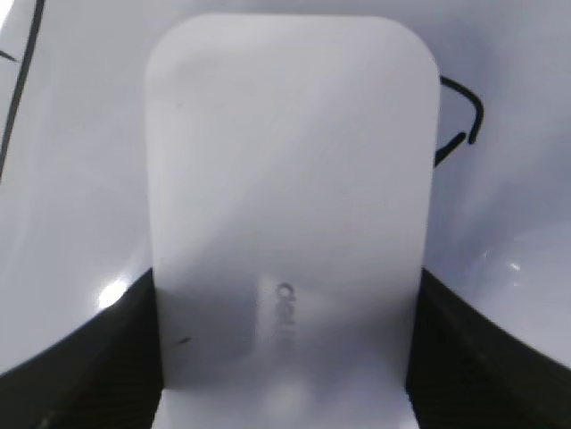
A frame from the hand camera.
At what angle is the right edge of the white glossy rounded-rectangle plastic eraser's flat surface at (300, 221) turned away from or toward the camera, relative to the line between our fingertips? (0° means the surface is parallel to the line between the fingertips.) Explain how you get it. Normal (right, down, forward): (0.00, 0.33, -0.94)
Line between the fingertips: (1.00, -0.01, 0.02)
Result: 2° toward
